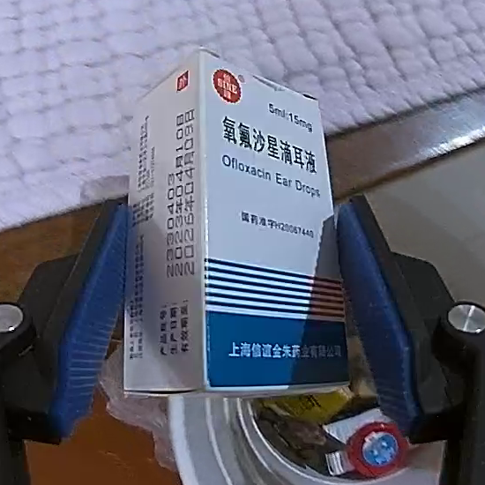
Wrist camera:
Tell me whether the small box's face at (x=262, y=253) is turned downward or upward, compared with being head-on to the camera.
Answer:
Up
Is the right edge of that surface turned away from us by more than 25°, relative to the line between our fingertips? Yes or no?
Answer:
Yes
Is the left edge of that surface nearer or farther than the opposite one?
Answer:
Nearer
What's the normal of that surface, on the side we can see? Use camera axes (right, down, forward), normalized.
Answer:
(0.58, -0.24, -0.78)
